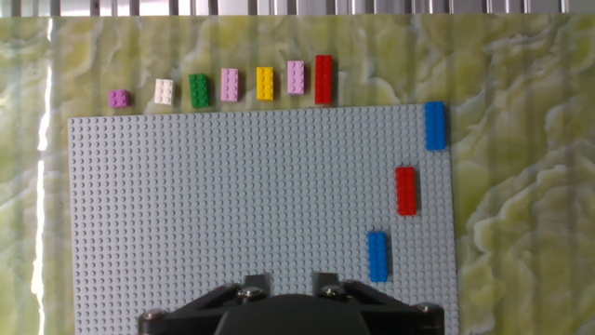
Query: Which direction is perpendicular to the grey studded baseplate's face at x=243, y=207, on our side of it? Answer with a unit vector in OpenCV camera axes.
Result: [0.01, -0.02, -1.00]
